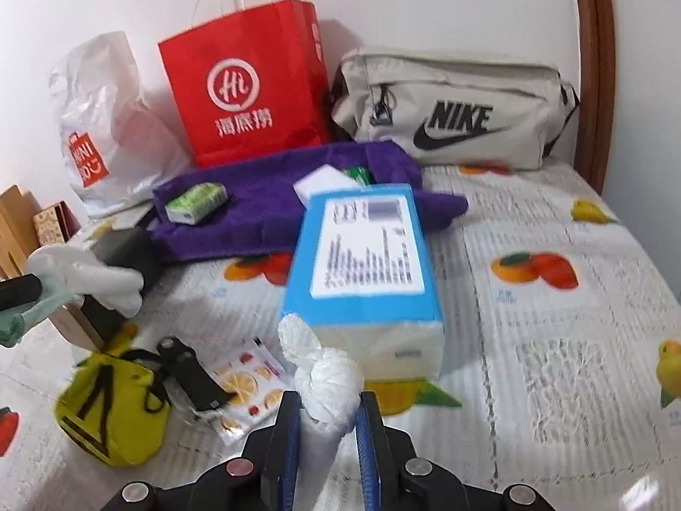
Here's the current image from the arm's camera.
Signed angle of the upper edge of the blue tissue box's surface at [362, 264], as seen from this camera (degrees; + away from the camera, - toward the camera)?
51
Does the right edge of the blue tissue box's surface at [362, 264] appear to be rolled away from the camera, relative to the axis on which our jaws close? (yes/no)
No.
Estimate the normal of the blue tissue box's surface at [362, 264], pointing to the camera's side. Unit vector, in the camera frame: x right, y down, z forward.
[-0.13, -0.79, -0.60]
